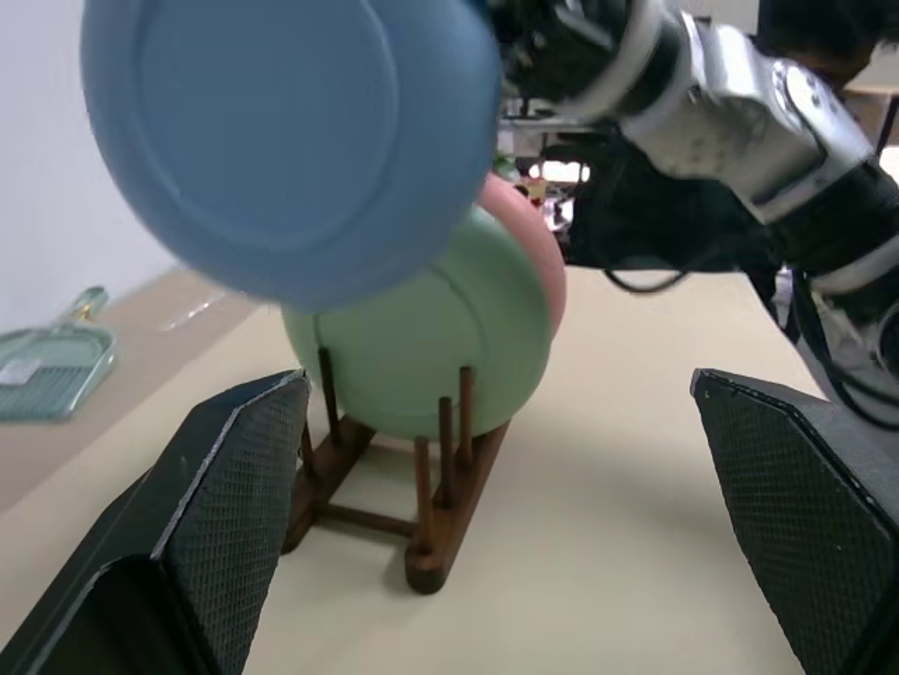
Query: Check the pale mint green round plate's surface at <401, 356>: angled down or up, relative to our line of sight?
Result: down
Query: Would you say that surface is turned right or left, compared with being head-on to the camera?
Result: left
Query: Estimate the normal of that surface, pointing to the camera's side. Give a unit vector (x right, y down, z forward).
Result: x=-0.31, y=0.45, z=-0.84
